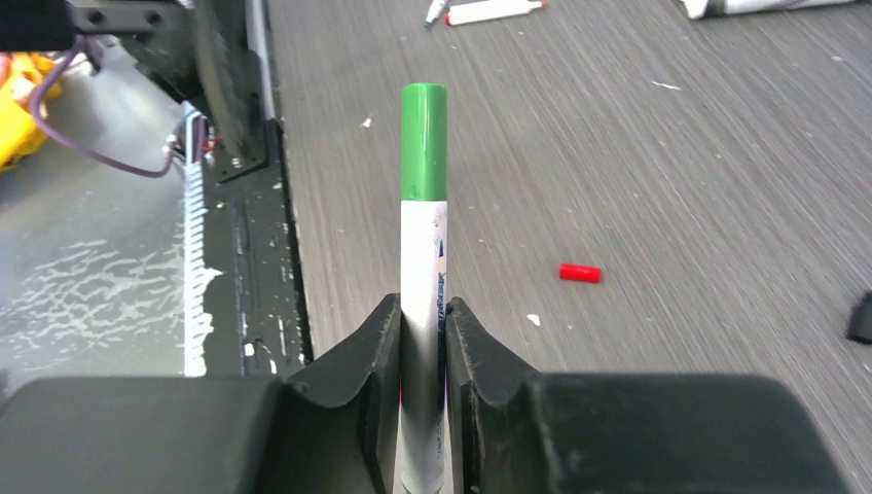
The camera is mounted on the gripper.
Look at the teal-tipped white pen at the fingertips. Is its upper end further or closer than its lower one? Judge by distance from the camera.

Closer.

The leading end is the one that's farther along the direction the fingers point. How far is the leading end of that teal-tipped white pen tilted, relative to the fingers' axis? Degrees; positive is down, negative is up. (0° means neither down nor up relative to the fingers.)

-49

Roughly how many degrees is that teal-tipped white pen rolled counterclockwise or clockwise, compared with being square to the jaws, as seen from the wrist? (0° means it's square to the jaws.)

Clockwise by 1°.

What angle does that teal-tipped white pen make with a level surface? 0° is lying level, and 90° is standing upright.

31°.

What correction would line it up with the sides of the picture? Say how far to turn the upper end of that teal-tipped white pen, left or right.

Turn it left by 1°.

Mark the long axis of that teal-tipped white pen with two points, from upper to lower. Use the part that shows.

(425,84) and (420,493)

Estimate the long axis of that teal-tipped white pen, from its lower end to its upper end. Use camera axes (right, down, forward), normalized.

(0.02, -0.99, -0.14)

